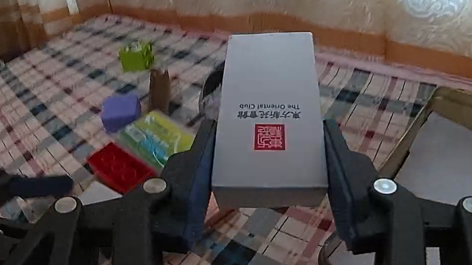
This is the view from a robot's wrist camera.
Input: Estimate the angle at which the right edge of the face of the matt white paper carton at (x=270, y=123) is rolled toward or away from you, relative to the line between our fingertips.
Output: 1 degree toward me.
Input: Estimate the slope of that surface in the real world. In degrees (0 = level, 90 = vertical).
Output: 19 degrees.
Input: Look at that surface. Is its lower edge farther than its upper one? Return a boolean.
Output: False
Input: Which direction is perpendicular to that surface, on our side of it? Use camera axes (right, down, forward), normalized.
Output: x=-0.10, y=-0.49, z=-0.87
